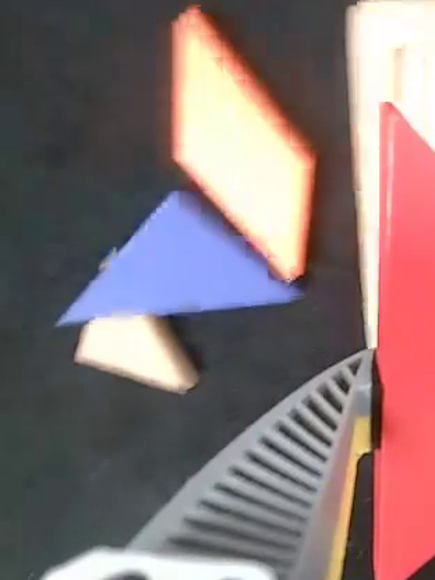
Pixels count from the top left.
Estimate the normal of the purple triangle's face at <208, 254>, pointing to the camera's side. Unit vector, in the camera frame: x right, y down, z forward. x=-0.15, y=0.31, z=-0.94
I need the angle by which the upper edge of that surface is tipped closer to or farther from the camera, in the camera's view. closer by 15 degrees
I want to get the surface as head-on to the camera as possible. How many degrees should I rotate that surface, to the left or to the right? turn it right by 10 degrees
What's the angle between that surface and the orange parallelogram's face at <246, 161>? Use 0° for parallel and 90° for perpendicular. 13 degrees
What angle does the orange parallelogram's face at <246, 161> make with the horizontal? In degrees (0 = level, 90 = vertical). 5 degrees
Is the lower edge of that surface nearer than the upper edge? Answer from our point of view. no
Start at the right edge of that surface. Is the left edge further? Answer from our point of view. yes
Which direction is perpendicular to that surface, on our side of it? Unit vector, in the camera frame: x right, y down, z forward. x=-0.36, y=0.36, z=-0.86
